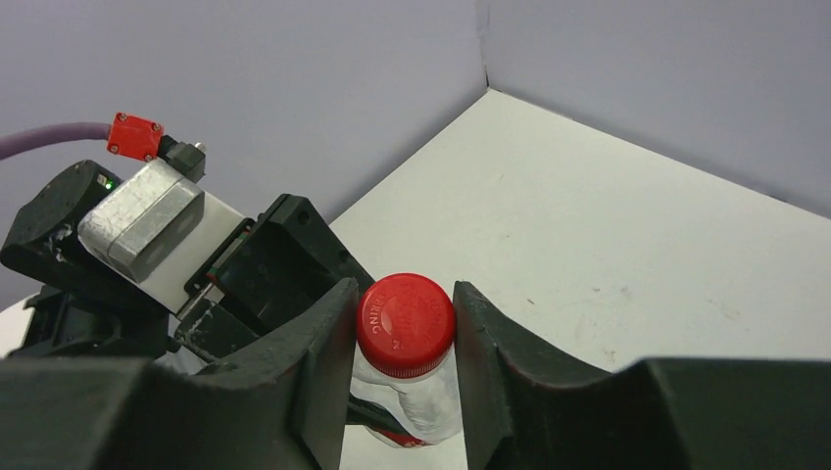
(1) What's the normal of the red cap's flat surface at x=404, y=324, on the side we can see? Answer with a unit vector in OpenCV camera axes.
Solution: x=-0.01, y=-0.54, z=-0.84
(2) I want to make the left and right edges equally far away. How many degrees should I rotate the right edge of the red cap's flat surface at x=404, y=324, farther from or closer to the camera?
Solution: Turn it 2° farther from the camera.
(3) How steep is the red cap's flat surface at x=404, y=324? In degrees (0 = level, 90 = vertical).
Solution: 15°.
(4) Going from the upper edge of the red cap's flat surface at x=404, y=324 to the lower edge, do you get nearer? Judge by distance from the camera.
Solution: Yes.
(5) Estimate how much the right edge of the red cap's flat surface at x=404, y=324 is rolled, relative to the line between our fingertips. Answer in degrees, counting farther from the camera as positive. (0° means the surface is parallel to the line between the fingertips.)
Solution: -1
